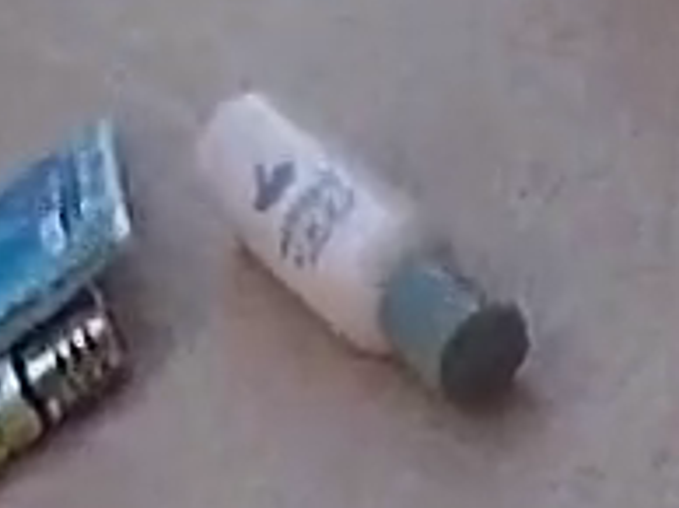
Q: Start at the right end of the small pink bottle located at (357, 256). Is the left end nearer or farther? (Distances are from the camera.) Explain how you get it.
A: Ends: left (206, 118); right (511, 393)
Axis, right to left (right, down, forward): [-0.53, -0.46, 0.71]
Result: Farther
